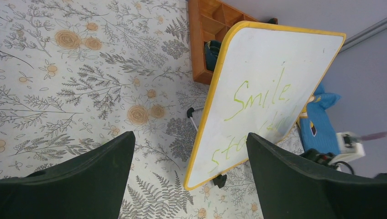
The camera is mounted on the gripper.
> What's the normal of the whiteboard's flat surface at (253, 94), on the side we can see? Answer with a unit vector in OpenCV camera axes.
(0.58, 0.53, -0.61)
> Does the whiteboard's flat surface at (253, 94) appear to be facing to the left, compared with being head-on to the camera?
no
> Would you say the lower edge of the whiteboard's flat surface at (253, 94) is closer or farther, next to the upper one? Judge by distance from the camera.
farther
